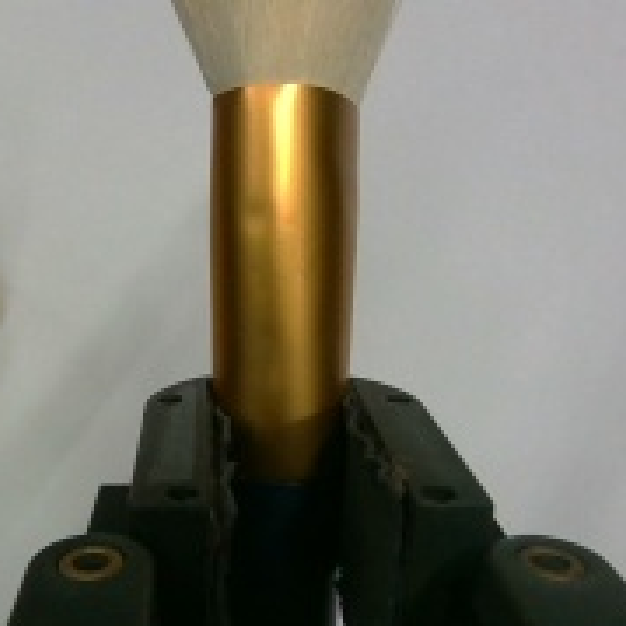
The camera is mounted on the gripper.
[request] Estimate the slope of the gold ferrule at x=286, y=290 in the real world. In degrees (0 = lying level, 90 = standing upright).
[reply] 36°
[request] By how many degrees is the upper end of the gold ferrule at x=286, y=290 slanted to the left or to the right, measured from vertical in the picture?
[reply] 0°
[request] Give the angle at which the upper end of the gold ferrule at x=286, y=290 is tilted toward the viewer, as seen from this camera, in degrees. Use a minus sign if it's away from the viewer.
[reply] 6
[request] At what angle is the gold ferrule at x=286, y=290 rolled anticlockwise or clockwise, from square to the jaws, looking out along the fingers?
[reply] 2° anticlockwise
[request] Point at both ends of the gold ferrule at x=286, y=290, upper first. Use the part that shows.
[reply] x=285, y=84 and x=287, y=480
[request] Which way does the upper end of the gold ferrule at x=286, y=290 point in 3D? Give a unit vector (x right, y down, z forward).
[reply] x=0.00, y=-0.99, z=-0.13
